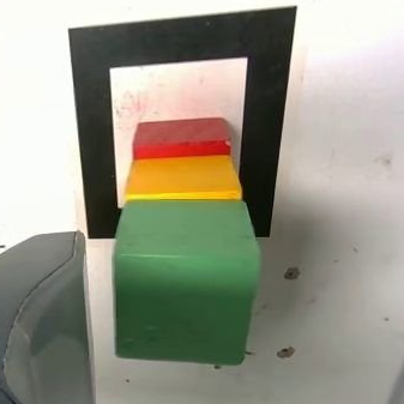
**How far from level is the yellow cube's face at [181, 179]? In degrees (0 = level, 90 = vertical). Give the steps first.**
Normal (right, down, forward): x=0.01, y=-0.92, z=-0.40
Up: x=0.05, y=0.38, z=-0.93
Result: 89°

